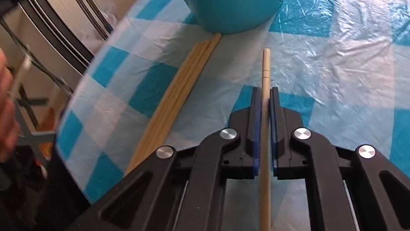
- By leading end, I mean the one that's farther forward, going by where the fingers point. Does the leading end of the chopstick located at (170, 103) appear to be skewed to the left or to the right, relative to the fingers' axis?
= right
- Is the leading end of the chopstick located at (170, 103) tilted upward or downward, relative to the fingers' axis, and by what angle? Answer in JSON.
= {"direction": "up", "degrees": 37}
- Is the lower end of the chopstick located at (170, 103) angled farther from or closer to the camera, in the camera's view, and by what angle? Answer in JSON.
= {"direction": "closer", "degrees": 10}
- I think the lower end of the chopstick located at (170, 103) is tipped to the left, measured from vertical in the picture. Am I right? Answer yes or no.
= yes
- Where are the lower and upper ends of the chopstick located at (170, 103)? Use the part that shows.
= (133, 178) and (215, 30)
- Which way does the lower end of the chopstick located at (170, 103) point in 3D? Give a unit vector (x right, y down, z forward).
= (-0.45, 0.88, -0.17)
